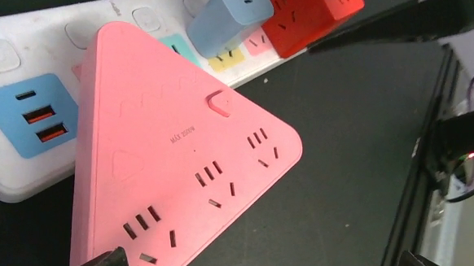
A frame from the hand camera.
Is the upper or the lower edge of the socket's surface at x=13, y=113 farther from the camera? Upper.
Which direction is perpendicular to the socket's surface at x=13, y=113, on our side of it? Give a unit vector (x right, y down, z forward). (0.58, -0.31, -0.76)
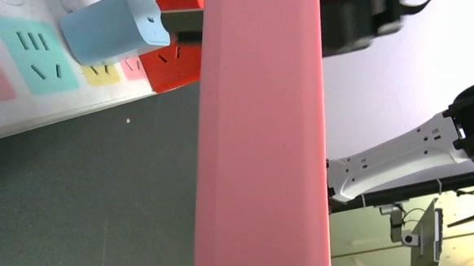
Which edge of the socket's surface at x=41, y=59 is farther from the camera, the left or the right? Right.
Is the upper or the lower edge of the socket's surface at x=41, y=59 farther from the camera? Upper.
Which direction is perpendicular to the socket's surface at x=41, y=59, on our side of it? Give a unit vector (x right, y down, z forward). (0.93, -0.25, -0.26)
